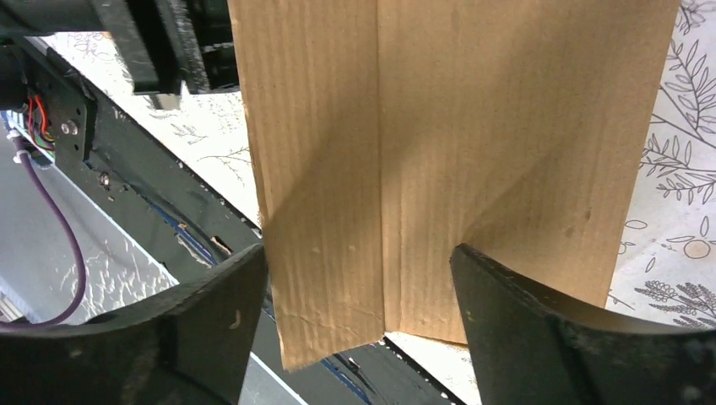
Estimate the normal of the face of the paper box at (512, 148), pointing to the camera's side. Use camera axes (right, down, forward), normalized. x=-0.27, y=0.33, z=-0.90
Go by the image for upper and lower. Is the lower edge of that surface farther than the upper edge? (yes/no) yes
